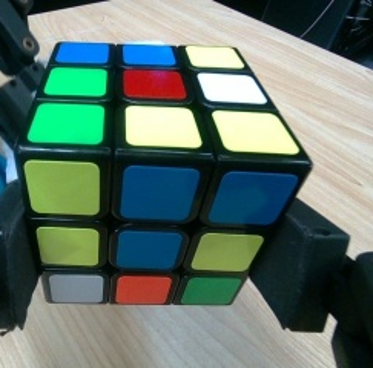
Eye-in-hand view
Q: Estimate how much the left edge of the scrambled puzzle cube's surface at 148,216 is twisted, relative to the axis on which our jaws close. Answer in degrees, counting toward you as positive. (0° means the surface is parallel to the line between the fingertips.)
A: 0
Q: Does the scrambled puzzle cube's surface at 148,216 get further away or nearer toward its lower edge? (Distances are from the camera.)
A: further away
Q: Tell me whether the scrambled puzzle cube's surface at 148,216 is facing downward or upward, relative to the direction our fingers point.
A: downward
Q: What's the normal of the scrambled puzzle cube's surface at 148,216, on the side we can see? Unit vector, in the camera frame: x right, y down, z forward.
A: [0.17, 0.65, -0.74]
